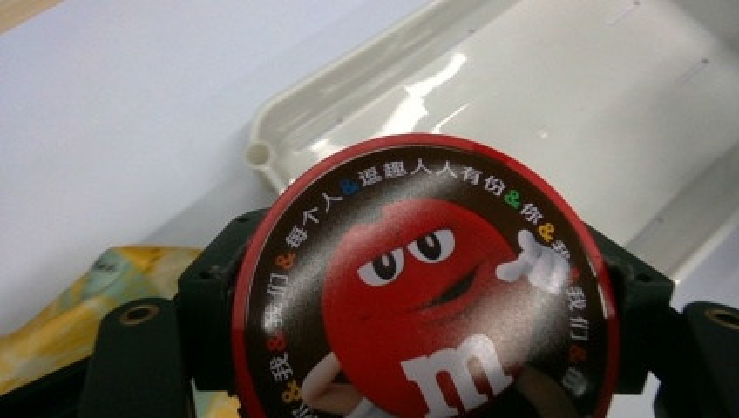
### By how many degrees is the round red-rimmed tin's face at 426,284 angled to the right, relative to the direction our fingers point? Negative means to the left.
3

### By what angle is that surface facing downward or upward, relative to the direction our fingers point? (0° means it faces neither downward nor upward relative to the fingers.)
upward by 26°

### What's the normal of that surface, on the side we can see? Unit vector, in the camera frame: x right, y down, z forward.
x=0.04, y=-0.16, z=-0.99

